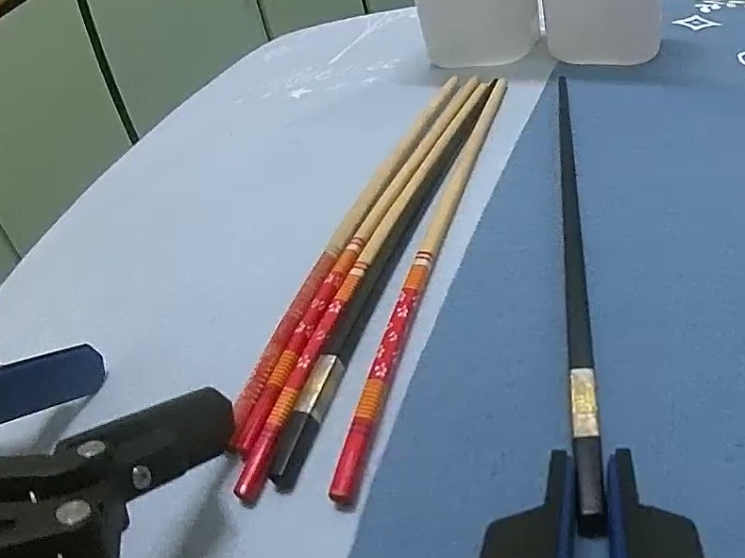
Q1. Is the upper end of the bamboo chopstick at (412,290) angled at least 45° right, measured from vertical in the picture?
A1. no

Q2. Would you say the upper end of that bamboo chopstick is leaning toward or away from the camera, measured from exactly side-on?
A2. away

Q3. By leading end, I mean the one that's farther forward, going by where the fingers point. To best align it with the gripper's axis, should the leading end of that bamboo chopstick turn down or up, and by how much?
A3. turn it 32° down

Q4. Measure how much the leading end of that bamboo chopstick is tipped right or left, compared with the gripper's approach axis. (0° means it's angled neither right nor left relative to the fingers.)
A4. 4° right

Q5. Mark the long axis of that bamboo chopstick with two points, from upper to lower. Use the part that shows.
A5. (504,81) and (338,505)

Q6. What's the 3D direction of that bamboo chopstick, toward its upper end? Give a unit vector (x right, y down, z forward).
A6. (0.32, -0.67, 0.67)

